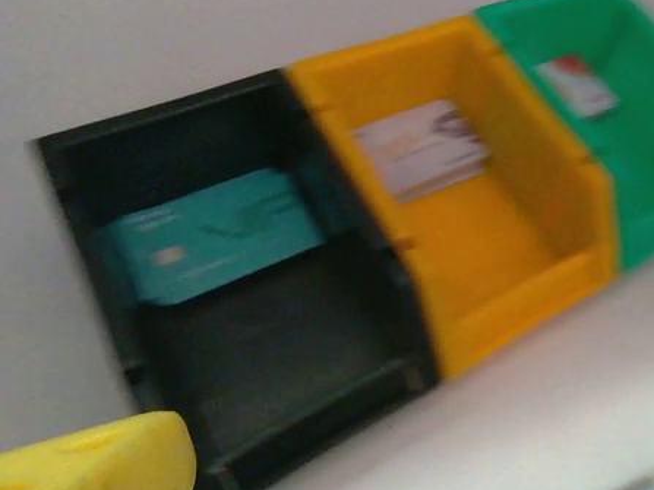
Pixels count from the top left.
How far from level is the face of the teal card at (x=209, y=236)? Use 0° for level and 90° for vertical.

2°

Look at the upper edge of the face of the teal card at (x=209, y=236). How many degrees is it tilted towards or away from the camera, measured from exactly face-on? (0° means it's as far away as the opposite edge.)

27° away

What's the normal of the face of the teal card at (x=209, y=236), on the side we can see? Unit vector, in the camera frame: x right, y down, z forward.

(0.00, -0.44, -0.90)

